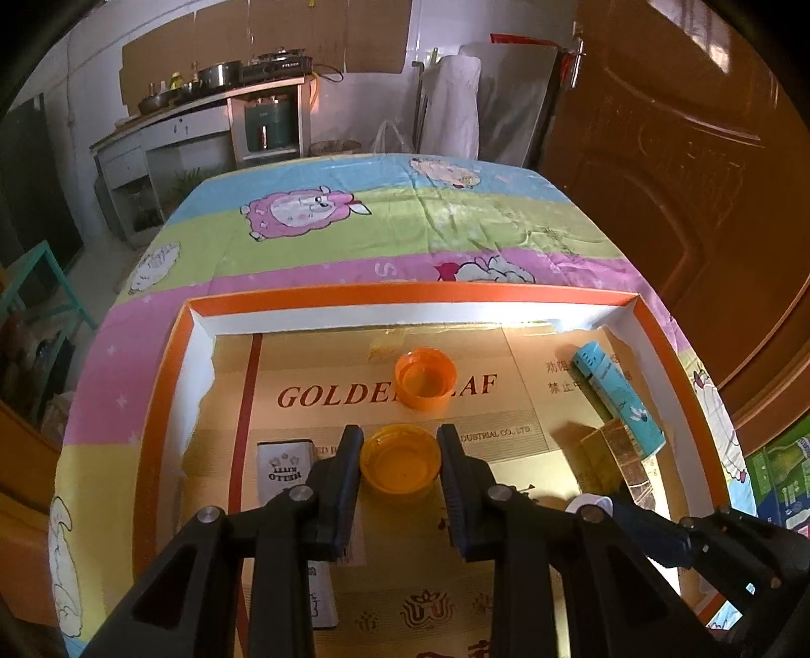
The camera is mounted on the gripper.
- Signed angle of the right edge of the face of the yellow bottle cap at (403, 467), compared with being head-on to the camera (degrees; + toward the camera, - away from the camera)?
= -4
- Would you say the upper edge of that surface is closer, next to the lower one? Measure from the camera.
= No.
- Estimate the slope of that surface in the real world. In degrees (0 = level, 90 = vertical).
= 2 degrees.
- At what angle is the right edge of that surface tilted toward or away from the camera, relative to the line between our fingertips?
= Away by 3 degrees.
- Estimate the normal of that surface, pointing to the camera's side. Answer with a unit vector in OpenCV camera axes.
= (0.07, -0.70, -0.72)
